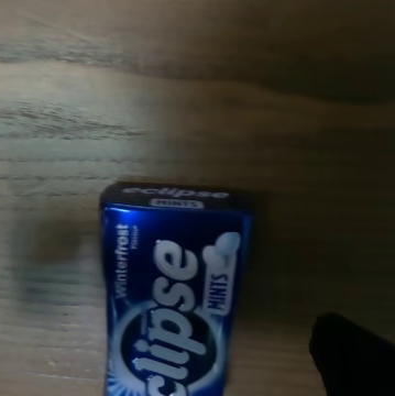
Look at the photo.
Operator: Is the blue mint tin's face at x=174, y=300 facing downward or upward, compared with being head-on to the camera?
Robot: Downward
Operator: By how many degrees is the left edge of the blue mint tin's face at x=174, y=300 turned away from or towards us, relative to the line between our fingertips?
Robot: 2° away from us
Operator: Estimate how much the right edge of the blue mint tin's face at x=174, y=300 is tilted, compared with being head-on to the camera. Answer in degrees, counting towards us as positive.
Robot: -1
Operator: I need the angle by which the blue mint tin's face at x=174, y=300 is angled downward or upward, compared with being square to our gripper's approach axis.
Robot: 14° upward
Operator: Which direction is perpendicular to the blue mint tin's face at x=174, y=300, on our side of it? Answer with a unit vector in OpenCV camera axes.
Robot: x=0.08, y=0.24, z=-0.97
